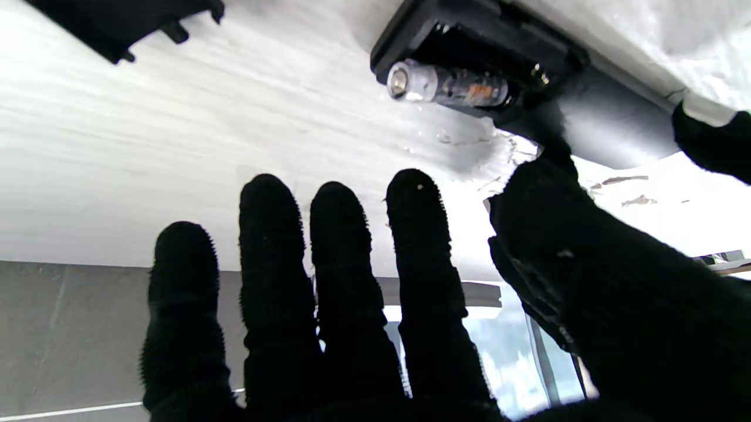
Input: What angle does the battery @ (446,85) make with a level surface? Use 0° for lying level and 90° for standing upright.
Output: 6 deg
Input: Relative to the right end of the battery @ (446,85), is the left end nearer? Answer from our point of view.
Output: Yep
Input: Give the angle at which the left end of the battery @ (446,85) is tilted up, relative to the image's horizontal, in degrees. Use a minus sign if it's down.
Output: 8
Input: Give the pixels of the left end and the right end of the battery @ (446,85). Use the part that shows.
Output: (387,77) and (508,95)
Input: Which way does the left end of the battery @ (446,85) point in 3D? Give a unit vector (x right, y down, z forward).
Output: x=-0.91, y=0.04, z=-0.41
